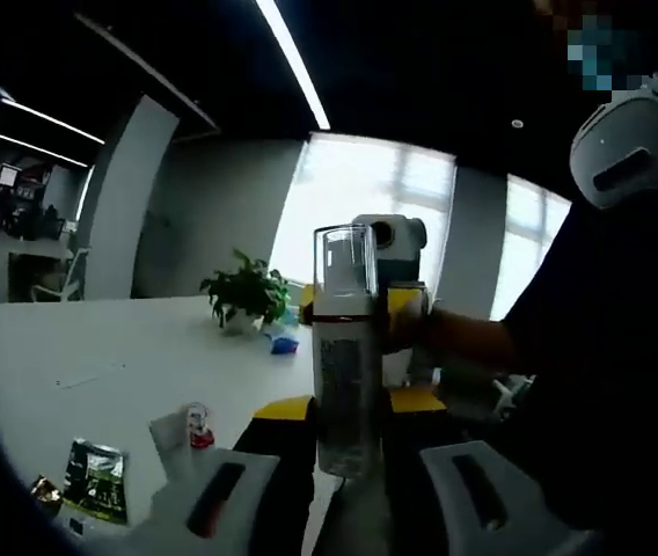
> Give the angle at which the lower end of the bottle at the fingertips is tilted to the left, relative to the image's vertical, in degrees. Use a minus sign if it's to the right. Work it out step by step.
Ends: lower (x=349, y=477); upper (x=345, y=225)
Result: -1
